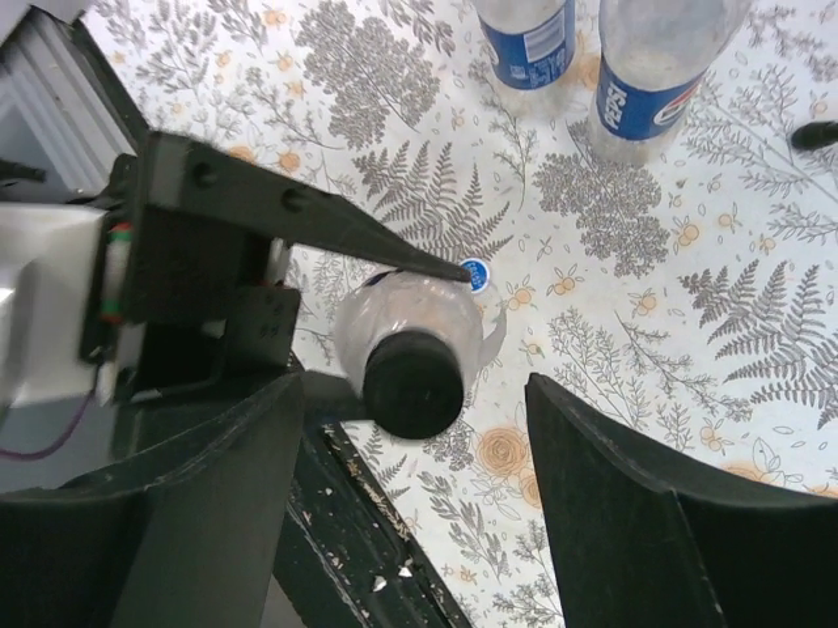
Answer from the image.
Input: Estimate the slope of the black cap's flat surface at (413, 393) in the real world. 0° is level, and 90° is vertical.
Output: 20 degrees
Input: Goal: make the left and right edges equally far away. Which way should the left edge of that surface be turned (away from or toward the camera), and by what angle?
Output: 0 degrees
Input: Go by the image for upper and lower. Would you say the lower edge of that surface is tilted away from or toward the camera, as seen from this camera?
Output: away
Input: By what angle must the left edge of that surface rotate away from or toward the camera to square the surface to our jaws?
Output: turn it 1 degree away from the camera
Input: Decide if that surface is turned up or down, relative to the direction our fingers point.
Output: up
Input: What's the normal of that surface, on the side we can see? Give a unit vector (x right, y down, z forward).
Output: (0.01, 0.20, -0.98)
